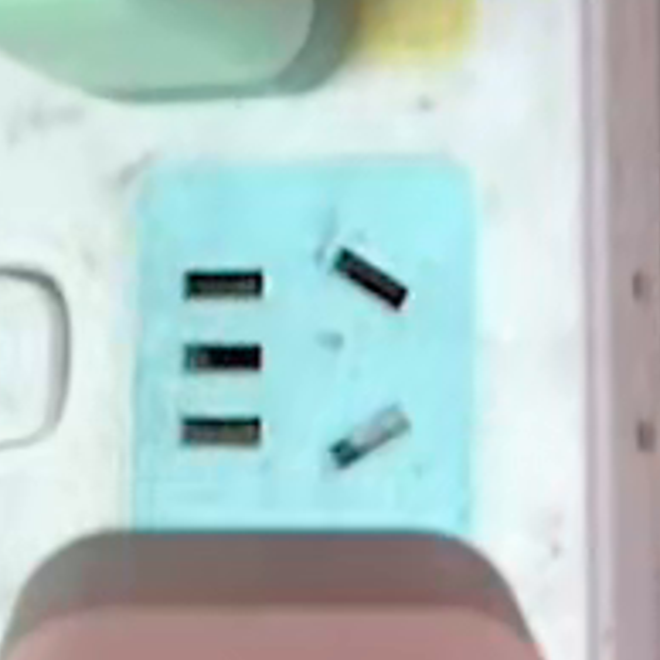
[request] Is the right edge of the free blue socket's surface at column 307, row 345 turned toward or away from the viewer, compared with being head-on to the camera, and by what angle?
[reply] 19 degrees toward the viewer
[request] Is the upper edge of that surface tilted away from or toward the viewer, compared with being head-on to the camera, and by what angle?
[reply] 2 degrees away from the viewer
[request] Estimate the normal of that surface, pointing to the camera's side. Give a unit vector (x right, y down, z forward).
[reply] x=-0.31, y=-0.04, z=-0.95
